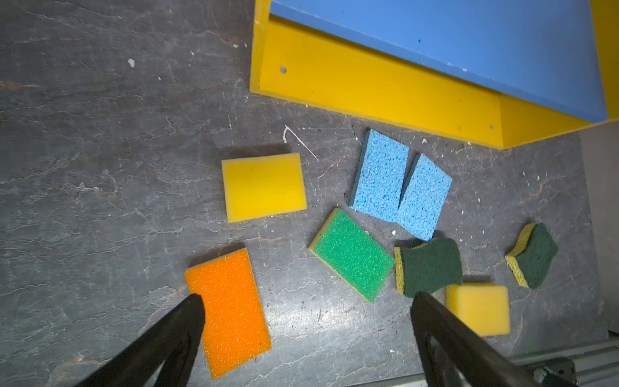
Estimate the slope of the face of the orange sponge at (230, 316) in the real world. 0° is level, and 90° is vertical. 1°
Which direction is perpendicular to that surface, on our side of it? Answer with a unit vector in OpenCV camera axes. [0.31, -0.09, -0.95]
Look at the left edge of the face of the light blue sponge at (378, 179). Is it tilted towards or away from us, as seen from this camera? towards
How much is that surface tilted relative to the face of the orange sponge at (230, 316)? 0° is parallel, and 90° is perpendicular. 1°
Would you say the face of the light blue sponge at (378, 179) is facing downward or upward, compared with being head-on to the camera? up
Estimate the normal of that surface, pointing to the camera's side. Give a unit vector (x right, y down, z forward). [0.30, -0.10, -0.95]
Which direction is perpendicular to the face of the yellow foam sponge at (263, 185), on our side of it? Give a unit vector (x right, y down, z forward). [0.30, -0.08, -0.95]
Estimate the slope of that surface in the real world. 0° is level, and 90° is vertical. 1°
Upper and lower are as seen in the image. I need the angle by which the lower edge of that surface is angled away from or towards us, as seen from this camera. 7° towards
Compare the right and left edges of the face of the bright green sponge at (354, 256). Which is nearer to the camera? left
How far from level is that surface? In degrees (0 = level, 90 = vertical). 0°
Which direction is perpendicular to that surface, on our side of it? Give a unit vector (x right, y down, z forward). [0.29, -0.10, -0.95]
